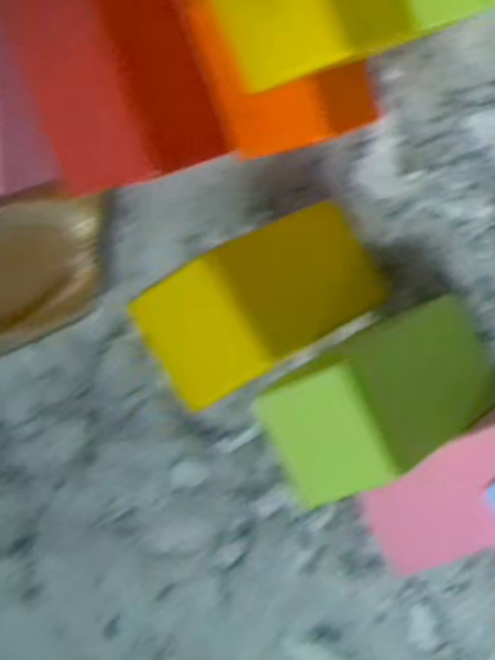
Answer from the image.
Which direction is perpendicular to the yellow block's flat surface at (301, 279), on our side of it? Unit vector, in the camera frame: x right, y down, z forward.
(0.41, -0.25, -0.87)
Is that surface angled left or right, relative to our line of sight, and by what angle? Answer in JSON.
{"direction": "right", "degrees": 27}
